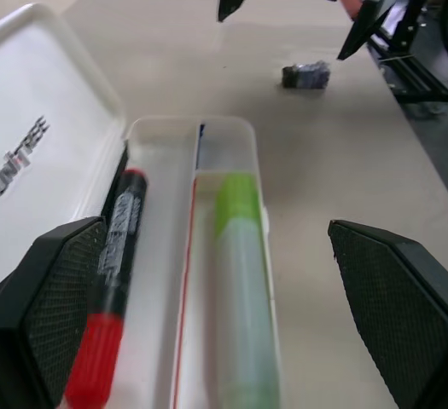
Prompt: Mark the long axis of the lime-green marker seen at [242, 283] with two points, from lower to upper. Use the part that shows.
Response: [251, 408] and [233, 173]

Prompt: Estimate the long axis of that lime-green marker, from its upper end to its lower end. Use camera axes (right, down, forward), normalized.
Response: x=0.04, y=0.79, z=-0.62

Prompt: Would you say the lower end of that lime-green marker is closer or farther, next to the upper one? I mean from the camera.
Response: closer

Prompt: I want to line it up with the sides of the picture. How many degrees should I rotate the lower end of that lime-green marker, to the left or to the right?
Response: turn it 4° to the left

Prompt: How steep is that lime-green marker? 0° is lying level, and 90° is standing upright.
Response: 5°

